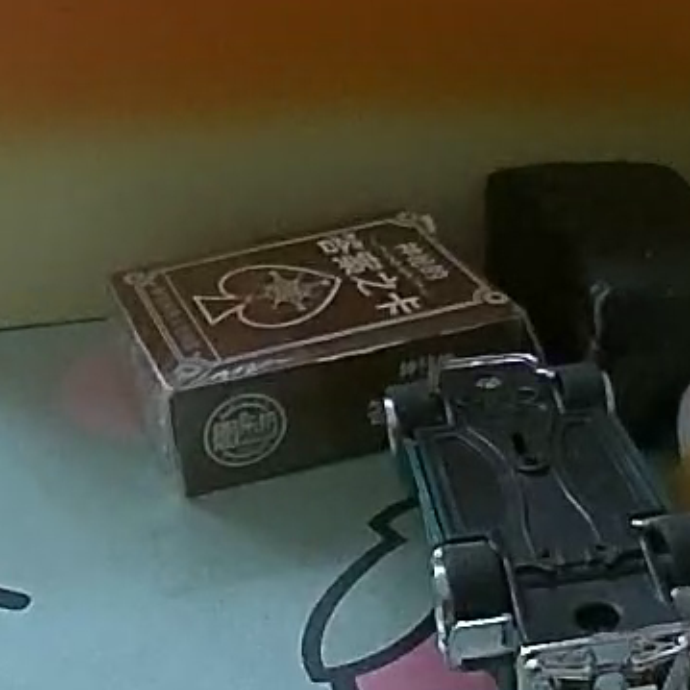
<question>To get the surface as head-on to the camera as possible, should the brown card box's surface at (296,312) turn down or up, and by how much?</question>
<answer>turn it 59° down</answer>
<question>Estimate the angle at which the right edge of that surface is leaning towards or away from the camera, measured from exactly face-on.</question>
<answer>5° towards the camera</answer>
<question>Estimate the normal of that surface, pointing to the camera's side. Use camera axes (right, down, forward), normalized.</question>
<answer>[-0.02, -0.84, -0.54]</answer>
